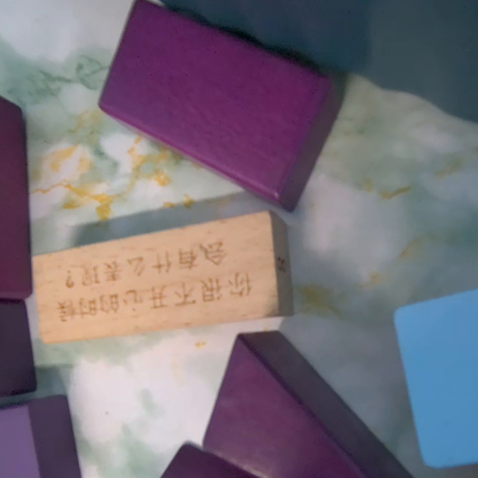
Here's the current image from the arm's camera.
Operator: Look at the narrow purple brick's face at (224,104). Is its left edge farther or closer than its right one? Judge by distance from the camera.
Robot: farther
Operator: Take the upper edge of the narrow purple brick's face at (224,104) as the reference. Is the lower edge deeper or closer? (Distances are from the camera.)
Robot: closer
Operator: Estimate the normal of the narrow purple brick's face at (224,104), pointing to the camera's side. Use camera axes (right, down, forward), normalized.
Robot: [-0.35, -0.20, -0.91]
